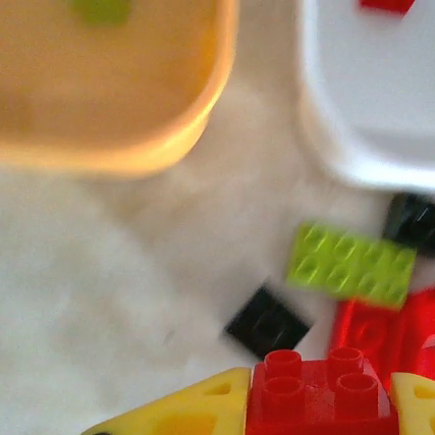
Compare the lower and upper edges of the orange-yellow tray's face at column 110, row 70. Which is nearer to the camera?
lower
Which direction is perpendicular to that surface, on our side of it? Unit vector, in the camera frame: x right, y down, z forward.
x=-0.02, y=-0.16, z=-0.99
